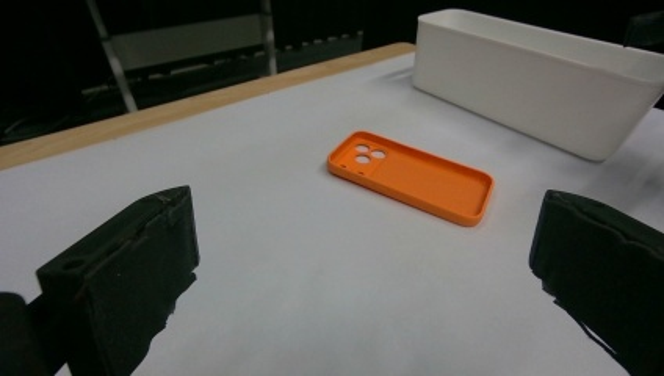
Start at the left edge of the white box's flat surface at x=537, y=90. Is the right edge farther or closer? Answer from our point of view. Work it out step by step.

Normal (right, down, forward): (-0.75, 0.44, -0.50)
Result: closer

